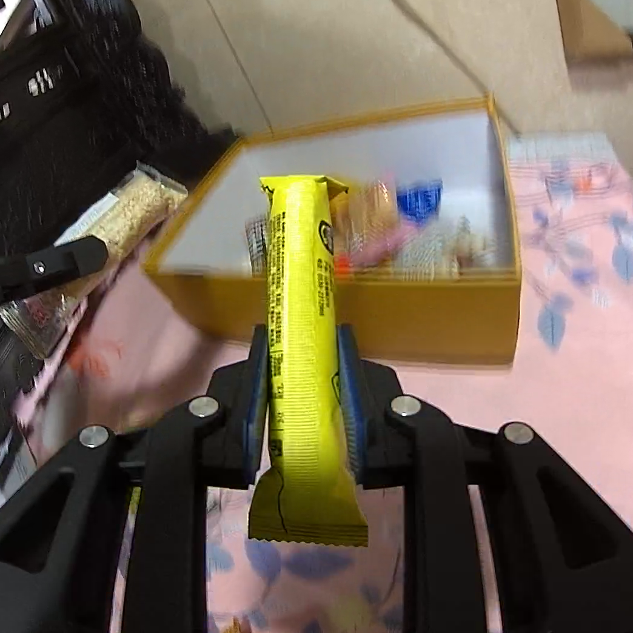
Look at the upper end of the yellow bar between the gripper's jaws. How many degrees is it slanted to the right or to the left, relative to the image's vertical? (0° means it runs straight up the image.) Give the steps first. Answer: Ends: upper column 299, row 174; lower column 306, row 550
Result: 1 degree left
